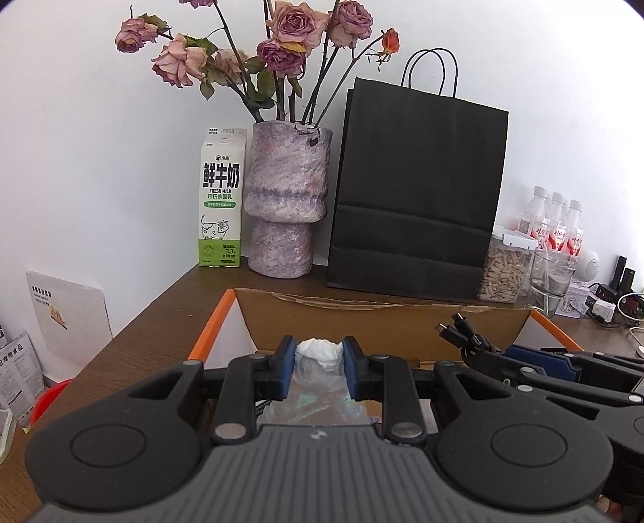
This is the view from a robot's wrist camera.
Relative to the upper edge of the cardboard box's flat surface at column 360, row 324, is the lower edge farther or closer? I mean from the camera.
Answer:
Farther.
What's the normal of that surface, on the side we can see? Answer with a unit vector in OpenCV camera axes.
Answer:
(0.04, 0.35, -0.94)
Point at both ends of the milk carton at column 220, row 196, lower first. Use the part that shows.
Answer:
column 217, row 266 and column 226, row 127
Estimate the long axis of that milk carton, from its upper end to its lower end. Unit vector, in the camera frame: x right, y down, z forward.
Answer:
(-0.12, 0.95, 0.29)
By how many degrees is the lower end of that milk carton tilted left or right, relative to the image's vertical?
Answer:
4° left.
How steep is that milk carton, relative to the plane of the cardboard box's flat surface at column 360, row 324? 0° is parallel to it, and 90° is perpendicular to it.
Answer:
3°.
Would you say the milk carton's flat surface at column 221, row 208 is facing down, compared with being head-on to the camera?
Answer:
Yes.
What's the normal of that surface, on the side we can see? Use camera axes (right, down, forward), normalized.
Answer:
(0.21, 0.32, -0.92)
